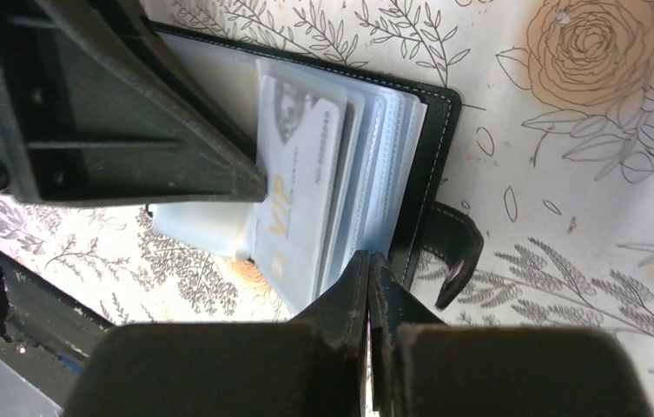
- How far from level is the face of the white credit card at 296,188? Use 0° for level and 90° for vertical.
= 12 degrees
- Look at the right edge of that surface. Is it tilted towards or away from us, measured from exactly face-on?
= towards
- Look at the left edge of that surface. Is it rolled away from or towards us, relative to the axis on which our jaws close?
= away
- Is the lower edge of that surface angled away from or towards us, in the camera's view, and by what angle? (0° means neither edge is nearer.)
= 11 degrees away
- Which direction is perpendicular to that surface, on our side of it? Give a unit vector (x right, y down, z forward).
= (-0.67, 0.17, -0.72)
